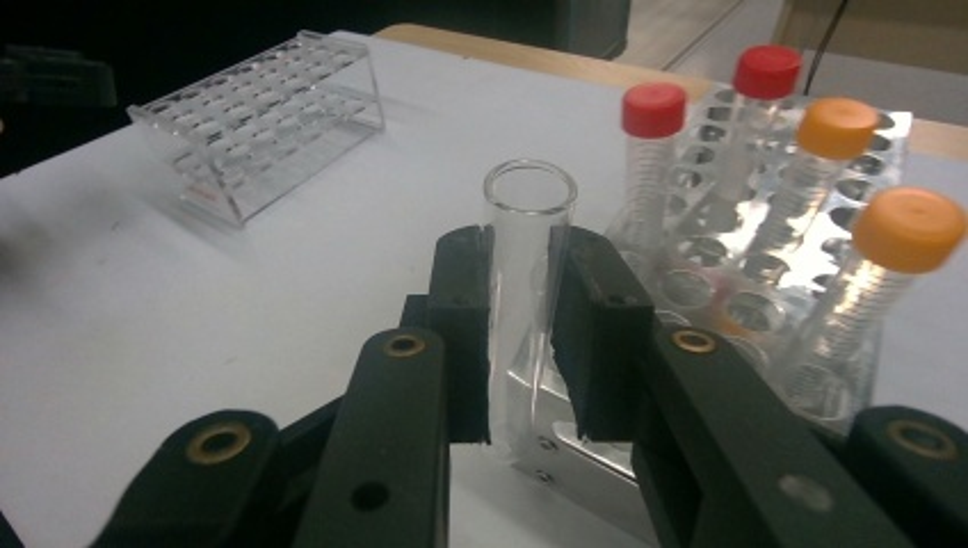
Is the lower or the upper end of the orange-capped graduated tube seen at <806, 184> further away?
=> Lower
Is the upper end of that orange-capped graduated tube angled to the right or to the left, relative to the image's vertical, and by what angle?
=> 27 degrees right
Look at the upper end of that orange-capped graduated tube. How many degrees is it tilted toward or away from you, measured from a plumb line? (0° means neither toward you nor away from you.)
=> 9 degrees toward
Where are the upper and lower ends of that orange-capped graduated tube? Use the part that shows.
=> <850, 99> and <767, 260>
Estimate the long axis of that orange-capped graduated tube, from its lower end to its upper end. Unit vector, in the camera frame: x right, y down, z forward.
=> (-0.14, -0.59, -0.80)
